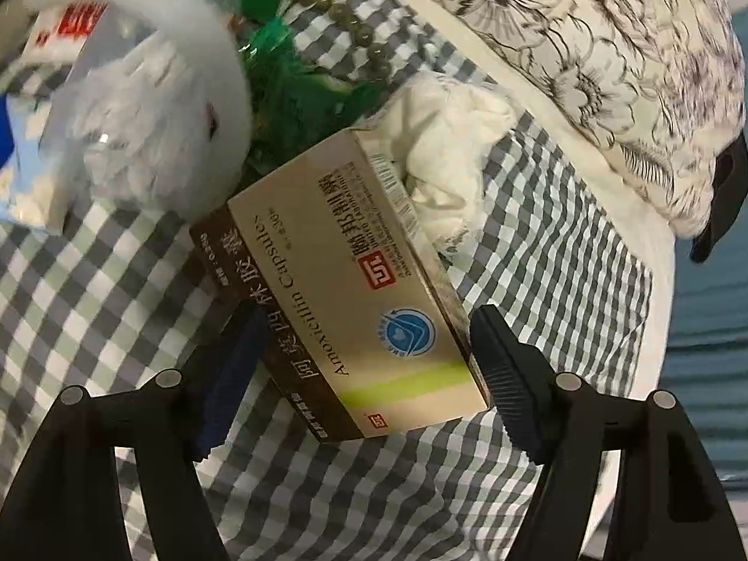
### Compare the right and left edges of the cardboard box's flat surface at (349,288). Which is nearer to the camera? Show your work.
Normal (right, down, forward): x=-0.23, y=0.41, z=-0.88
Result: Right.

